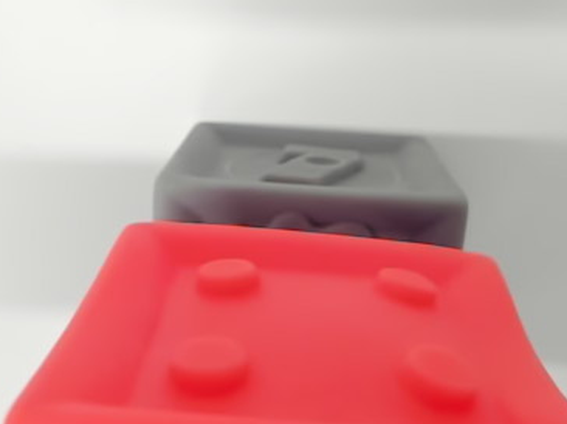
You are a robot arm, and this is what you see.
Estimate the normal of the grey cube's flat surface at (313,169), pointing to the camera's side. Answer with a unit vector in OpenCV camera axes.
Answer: x=0.10, y=-0.95, z=-0.30
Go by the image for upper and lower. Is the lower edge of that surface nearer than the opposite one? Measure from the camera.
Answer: yes
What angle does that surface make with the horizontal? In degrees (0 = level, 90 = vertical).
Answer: 89 deg
